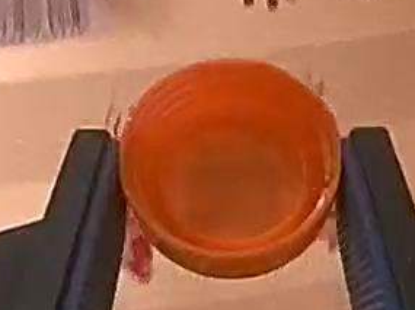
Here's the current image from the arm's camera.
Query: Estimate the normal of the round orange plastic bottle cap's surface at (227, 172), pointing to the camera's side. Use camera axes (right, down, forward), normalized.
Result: x=0.05, y=-0.14, z=-0.99
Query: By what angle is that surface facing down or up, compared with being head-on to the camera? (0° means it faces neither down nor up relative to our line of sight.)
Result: up by 7°
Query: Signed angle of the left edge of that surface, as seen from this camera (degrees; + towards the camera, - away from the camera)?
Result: 4
